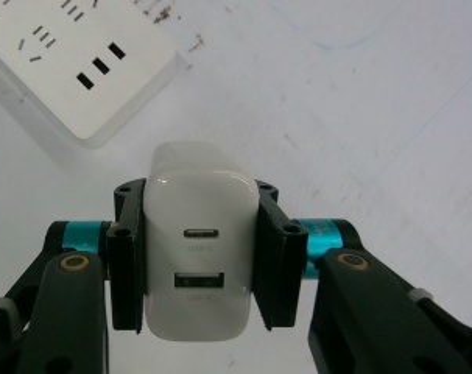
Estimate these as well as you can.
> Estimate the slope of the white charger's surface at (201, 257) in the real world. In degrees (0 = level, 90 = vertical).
21°
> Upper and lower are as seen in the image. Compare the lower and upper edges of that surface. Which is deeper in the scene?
lower
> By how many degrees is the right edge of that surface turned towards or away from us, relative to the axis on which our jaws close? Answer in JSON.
{"direction": "towards", "degrees": 1}
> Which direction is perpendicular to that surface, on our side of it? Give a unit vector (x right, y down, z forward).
[0.21, 0.28, -0.94]
